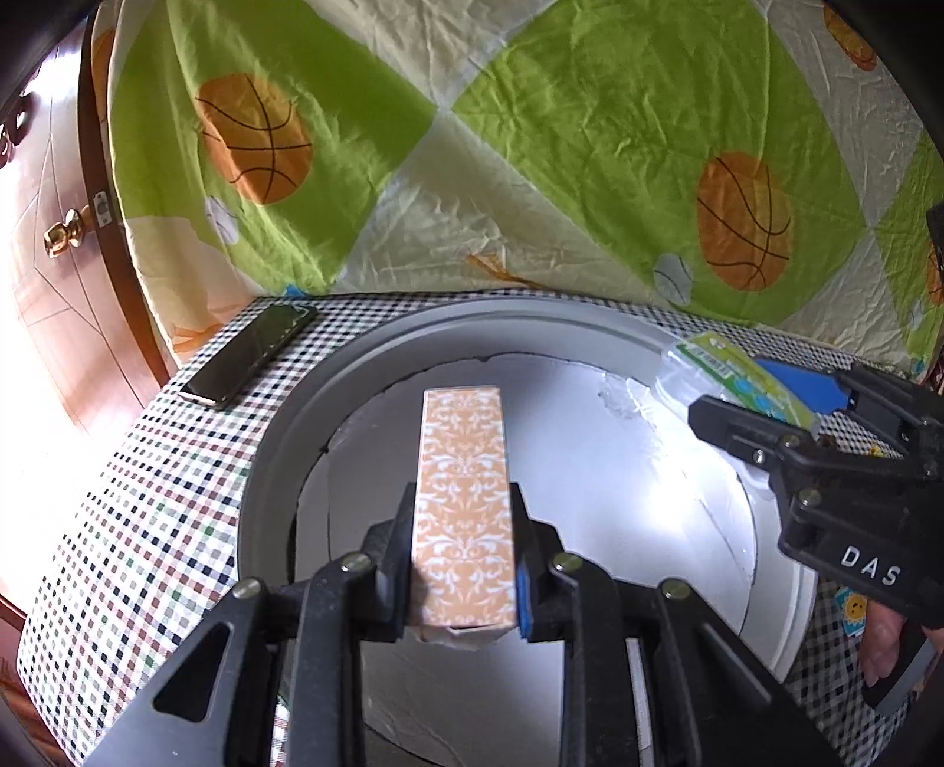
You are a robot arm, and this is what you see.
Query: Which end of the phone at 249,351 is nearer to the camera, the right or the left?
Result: the left end
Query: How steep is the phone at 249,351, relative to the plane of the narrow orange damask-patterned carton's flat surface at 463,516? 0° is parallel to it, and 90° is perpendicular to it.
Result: 4 degrees
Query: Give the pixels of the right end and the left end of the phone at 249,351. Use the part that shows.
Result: 310,297 and 192,409
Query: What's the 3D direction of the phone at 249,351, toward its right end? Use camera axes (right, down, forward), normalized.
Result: x=0.27, y=-0.63, z=0.73
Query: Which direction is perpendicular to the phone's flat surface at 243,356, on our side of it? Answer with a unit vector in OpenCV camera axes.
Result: x=0.00, y=-0.76, z=-0.65
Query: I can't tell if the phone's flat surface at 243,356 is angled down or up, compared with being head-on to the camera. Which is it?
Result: up
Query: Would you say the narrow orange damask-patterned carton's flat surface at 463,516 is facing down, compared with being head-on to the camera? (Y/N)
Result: N
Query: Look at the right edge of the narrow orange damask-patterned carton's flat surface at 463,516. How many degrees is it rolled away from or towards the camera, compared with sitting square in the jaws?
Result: 5 degrees towards the camera
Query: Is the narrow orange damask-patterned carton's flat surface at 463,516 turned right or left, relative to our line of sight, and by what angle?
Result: 4 degrees left
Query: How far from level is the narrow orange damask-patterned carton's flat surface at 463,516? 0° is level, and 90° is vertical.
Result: 5 degrees
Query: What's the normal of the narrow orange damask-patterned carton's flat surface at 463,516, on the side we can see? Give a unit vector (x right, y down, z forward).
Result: x=-0.05, y=-0.72, z=-0.69
